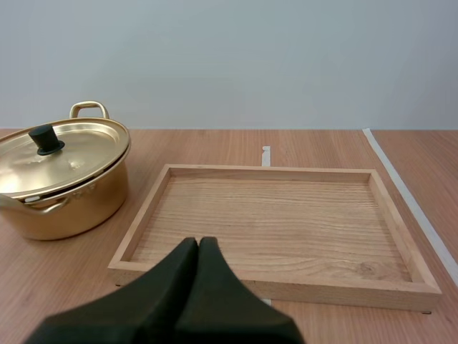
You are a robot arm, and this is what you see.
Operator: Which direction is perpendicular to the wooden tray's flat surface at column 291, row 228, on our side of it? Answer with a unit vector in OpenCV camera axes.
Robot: x=-0.06, y=-0.81, z=-0.58
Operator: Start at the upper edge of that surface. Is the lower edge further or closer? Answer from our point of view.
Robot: Closer.
